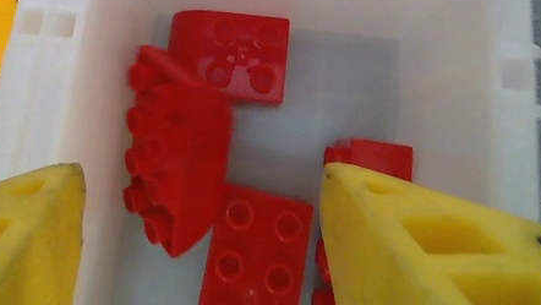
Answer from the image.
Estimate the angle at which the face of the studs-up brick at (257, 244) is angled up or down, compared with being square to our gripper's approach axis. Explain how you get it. Normal (right, down, forward): (0.02, 0.06, -1.00)
Fingers: (-0.11, -0.68, 0.73)
Result: Up by 39 deg
